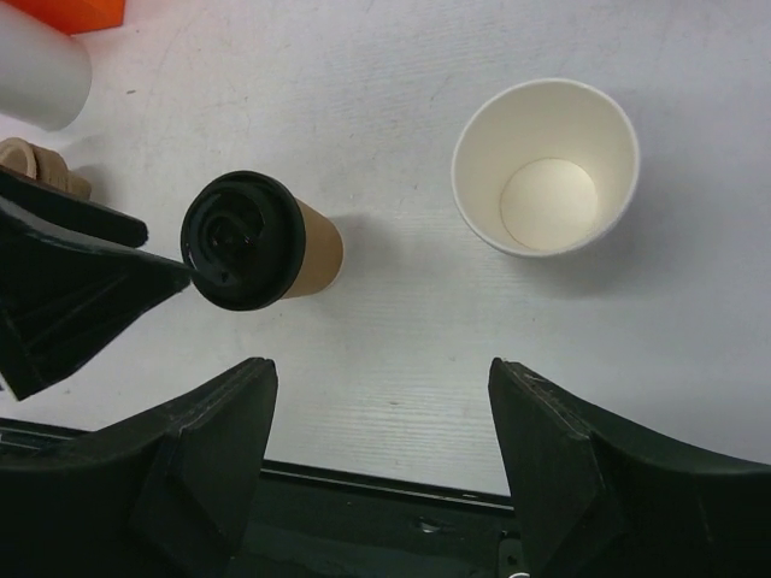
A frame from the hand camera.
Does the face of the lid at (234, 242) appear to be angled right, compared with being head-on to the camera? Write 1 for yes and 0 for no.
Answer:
0
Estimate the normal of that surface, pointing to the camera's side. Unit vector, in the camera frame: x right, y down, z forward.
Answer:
[-0.36, -0.05, -0.93]
